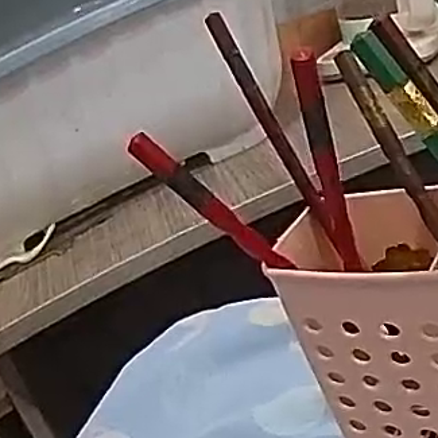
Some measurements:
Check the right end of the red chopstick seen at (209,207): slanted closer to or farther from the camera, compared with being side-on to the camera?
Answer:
Farther
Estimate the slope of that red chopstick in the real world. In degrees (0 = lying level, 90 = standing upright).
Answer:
64°
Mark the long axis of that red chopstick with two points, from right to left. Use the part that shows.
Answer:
(291,276) and (130,136)
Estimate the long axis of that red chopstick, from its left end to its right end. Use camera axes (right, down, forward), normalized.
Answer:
(0.73, 0.60, 0.32)
